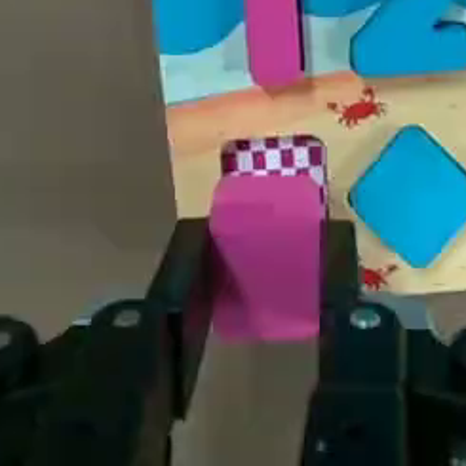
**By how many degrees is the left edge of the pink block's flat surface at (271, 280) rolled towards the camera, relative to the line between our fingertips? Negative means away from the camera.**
5

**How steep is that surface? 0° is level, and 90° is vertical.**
3°

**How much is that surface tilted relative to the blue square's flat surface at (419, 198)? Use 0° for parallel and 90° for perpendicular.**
5°

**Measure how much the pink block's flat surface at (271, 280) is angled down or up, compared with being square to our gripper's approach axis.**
6° down

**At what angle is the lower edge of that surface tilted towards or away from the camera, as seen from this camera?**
32° away

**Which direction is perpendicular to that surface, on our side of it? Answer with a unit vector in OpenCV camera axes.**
[-0.02, 0.48, -0.88]

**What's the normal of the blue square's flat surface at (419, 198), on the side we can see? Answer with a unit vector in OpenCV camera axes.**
[-0.06, 0.42, -0.91]

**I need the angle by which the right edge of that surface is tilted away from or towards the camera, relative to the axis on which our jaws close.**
3° away

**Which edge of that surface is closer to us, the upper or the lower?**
upper

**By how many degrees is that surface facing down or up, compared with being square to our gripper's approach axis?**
2° down

